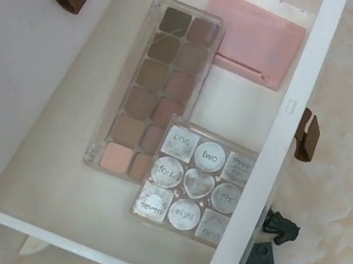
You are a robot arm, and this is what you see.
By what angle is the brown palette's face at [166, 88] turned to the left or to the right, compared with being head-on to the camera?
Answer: to the left by 12°
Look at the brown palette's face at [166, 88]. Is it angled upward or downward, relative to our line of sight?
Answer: upward
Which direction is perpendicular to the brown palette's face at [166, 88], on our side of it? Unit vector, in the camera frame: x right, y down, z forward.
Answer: x=-0.18, y=-0.30, z=-0.94
